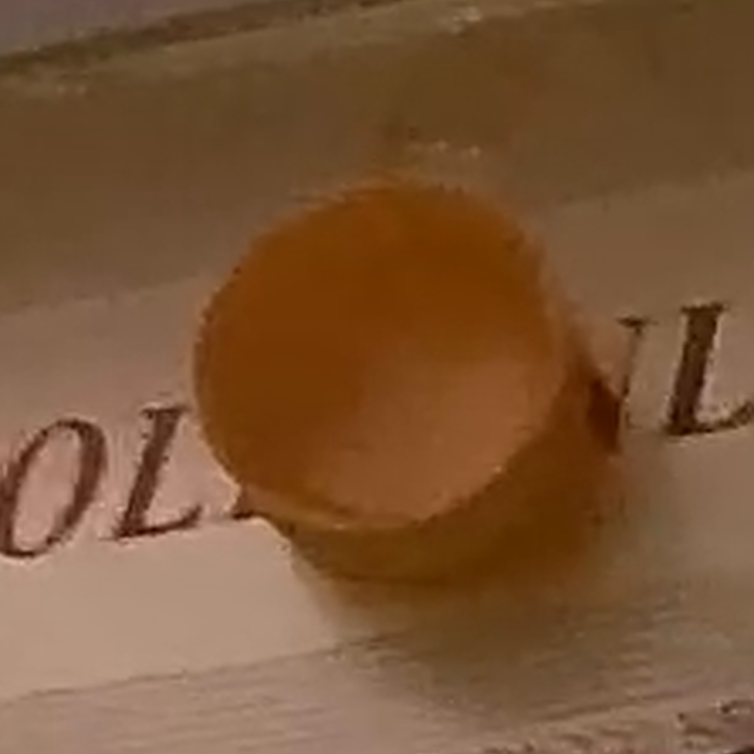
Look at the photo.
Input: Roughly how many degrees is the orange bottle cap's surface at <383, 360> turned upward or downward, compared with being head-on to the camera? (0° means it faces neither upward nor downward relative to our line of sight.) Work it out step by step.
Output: Normal (right, down, forward): (-0.24, -0.29, -0.93)
Result: Upward by 18°.
